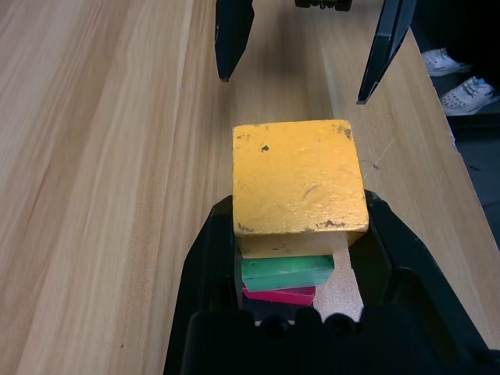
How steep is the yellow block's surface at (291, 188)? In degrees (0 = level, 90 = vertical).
4°
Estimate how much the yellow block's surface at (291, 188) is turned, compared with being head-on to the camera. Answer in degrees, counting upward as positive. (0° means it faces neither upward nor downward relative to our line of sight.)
23
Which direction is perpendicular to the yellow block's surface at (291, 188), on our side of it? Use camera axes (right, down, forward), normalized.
x=-0.08, y=-0.39, z=-0.92
